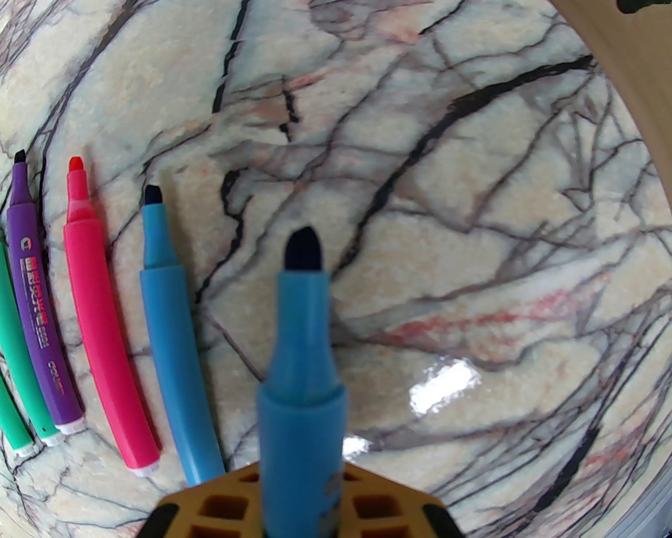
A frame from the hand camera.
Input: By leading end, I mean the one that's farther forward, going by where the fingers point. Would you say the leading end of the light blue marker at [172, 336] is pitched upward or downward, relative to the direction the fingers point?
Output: upward
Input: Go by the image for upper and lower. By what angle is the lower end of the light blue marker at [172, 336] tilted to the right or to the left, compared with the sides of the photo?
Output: 11° to the right
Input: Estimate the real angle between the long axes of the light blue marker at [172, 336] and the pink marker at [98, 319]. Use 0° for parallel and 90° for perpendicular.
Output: 3°
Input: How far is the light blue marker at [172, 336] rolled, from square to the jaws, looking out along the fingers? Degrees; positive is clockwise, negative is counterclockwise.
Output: -7
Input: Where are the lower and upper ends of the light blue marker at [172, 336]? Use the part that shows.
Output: [209, 482] and [153, 185]
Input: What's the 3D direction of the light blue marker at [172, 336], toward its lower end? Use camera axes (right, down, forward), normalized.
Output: (0.12, 0.99, 0.07)
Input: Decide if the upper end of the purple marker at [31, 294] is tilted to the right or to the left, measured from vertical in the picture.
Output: to the left
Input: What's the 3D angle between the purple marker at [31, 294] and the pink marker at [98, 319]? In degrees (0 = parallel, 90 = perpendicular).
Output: 1°
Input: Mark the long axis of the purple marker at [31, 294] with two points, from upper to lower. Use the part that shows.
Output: [19, 150] and [75, 432]
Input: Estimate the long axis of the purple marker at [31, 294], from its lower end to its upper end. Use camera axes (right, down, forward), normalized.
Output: (-0.19, -0.98, -0.09)
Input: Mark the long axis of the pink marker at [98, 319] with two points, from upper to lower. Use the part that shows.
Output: [77, 156] and [151, 474]
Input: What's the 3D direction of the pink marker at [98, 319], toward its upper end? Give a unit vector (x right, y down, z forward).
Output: (-0.17, -0.98, -0.08)
